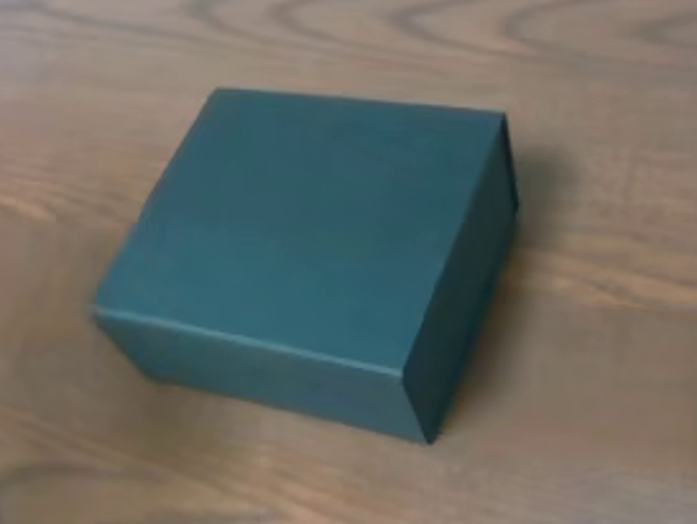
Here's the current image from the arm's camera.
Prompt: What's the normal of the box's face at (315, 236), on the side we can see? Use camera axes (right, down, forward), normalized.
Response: (-0.28, -0.59, -0.76)

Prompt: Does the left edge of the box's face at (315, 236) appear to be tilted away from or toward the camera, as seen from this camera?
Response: away

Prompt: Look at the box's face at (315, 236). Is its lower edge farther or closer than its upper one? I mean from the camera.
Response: closer

